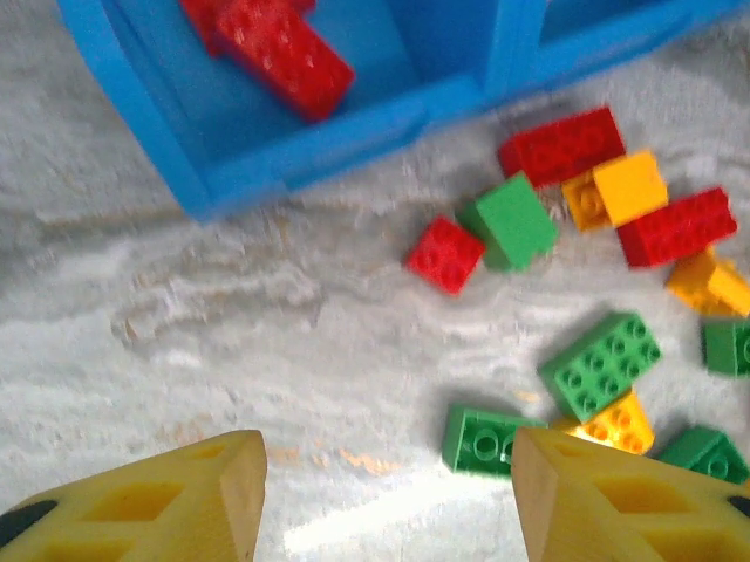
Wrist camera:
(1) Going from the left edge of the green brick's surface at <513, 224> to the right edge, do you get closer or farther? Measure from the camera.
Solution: Farther.
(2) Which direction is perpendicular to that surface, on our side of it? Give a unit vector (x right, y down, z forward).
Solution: (0.16, -0.05, -0.99)
